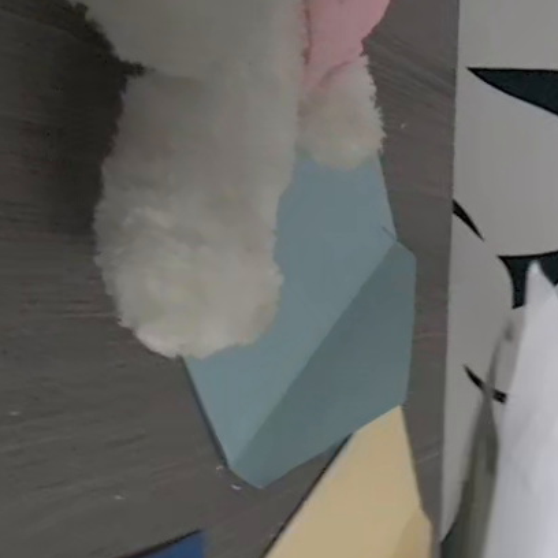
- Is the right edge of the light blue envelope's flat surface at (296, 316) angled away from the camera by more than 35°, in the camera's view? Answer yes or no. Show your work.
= Normal (right, down, forward): (0.85, 0.02, -0.53)
Result: Yes.
